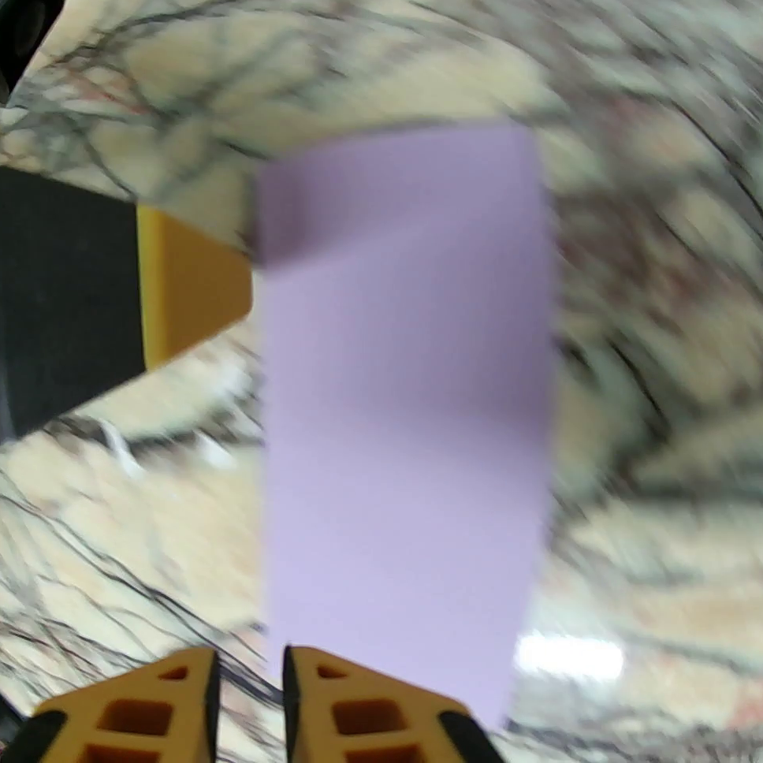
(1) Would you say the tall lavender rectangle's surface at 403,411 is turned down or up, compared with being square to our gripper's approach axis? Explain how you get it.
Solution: Normal (right, down, forward): [-0.39, 0.02, -0.92]
Fingers: [-0.20, -0.49, 0.85]
Result: Up
